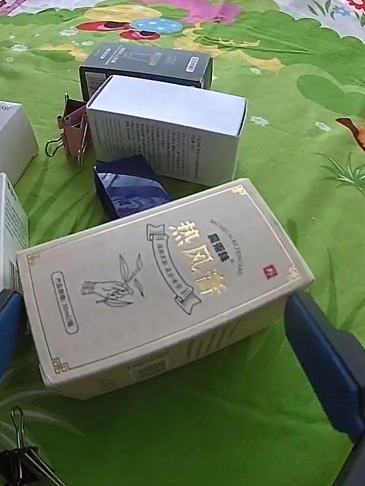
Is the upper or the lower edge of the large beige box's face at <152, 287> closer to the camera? the lower edge
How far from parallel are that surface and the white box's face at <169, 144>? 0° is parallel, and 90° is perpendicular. 86 degrees
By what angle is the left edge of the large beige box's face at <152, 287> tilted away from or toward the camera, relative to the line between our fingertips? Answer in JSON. {"direction": "away", "degrees": 3}
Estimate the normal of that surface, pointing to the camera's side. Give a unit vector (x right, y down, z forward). (0.02, -0.49, -0.87)
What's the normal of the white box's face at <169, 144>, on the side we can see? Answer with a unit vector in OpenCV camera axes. (-0.28, 0.80, -0.53)
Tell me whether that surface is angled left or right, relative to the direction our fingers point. left
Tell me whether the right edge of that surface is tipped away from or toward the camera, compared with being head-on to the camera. toward
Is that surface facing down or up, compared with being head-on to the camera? down
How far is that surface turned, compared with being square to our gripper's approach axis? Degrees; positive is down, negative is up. 35
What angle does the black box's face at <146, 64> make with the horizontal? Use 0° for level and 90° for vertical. 1 degree
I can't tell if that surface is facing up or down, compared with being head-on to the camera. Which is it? up
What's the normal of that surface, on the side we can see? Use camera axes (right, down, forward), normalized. (0.04, -0.48, -0.88)
